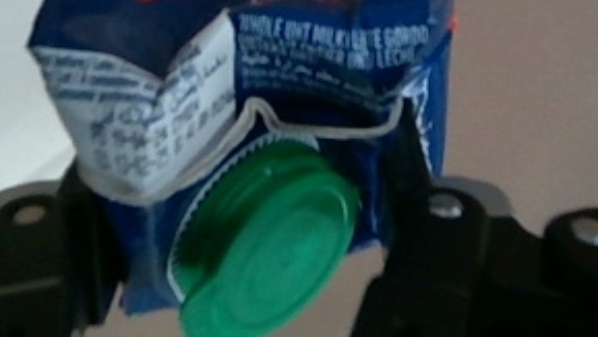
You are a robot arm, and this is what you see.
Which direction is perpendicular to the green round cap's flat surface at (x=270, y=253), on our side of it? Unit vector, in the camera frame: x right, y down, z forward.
[0.43, 0.55, -0.72]
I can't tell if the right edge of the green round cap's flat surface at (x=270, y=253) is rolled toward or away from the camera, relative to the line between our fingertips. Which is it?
away
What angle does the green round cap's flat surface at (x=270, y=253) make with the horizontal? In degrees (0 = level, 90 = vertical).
18°
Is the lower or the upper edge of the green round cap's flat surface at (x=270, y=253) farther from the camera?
lower
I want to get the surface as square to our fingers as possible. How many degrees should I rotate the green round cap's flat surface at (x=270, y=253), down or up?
turn it 9° up
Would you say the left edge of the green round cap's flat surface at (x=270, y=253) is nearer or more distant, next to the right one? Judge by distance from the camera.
nearer
